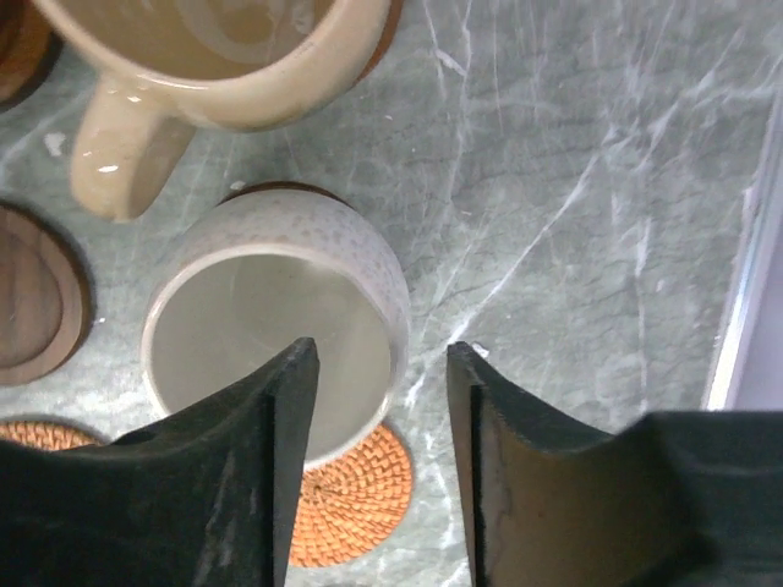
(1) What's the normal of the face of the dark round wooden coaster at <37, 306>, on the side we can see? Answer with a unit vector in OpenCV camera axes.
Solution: x=0.08, y=0.30, z=-0.95
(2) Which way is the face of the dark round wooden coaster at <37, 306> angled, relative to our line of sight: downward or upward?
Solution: down
